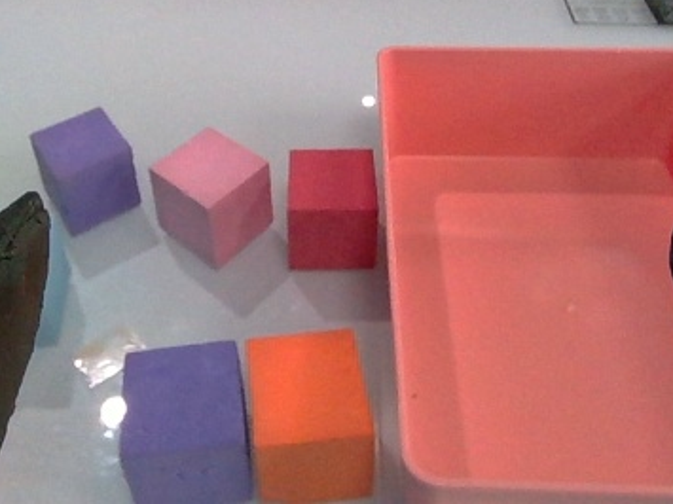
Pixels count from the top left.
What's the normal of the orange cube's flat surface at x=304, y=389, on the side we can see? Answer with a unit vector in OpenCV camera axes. (0.00, -0.63, -0.78)
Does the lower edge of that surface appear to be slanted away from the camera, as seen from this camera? no
